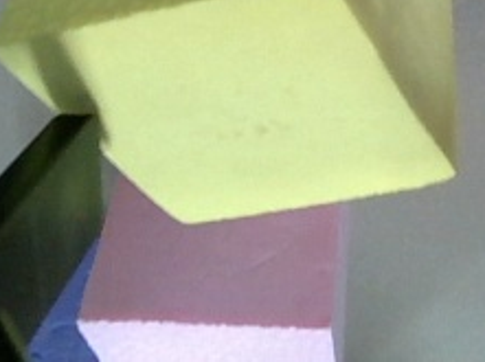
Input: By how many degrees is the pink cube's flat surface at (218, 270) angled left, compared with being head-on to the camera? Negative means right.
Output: 8
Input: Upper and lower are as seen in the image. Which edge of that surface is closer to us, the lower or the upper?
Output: lower
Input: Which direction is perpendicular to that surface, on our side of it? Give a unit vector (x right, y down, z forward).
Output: [-0.11, -0.48, -0.87]
